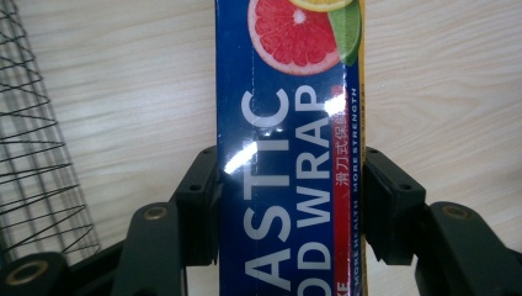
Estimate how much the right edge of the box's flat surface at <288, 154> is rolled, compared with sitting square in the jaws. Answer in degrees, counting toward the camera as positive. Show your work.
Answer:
Normal (right, down, forward): x=-0.07, y=-0.02, z=-1.00
Line between the fingertips: x=1.00, y=0.00, z=0.00
Result: 4
